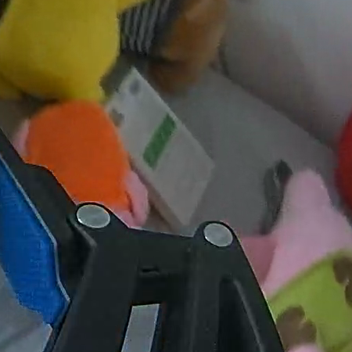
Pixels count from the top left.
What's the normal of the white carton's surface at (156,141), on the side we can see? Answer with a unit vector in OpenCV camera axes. [0.70, -0.36, -0.61]
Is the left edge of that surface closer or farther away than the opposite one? closer
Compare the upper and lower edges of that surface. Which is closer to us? the lower edge
